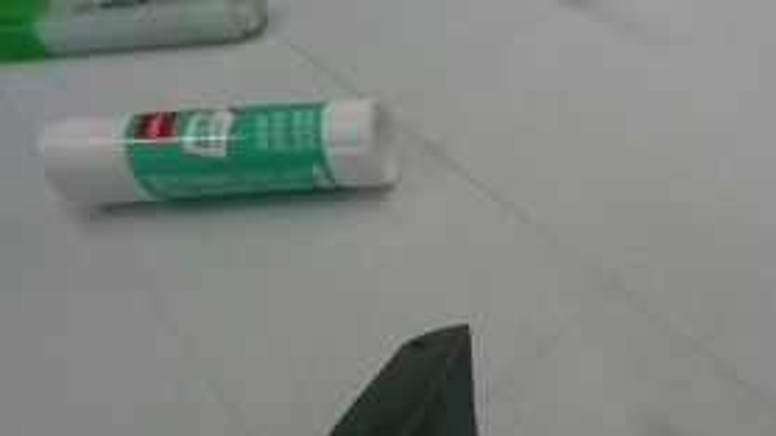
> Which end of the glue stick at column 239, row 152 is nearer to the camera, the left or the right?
the right end
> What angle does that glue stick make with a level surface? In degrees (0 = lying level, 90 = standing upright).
0°
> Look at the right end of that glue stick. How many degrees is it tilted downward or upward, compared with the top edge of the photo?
upward by 4°
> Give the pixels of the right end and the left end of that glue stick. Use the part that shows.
column 396, row 142 and column 41, row 164
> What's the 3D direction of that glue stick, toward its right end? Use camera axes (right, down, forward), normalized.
(0.95, -0.09, -0.30)
